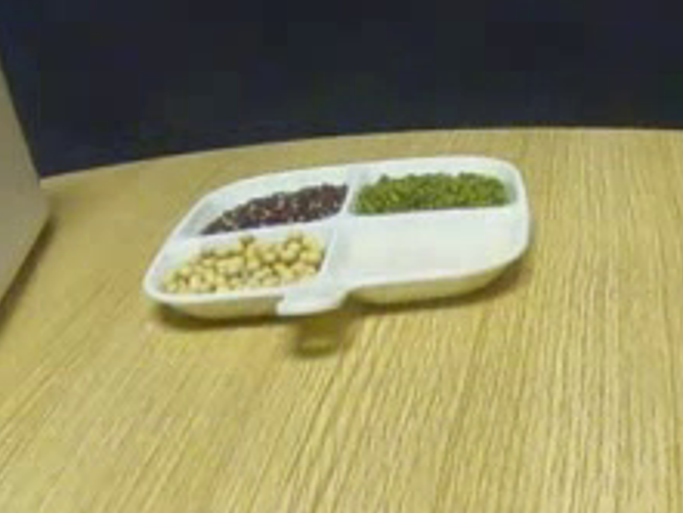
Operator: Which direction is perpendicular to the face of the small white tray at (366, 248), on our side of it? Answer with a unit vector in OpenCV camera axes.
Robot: [-0.16, -0.91, -0.39]
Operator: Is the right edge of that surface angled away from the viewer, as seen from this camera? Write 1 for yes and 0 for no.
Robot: 0
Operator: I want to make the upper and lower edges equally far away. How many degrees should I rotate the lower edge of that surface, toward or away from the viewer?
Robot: Turn it 67 deg away from the viewer
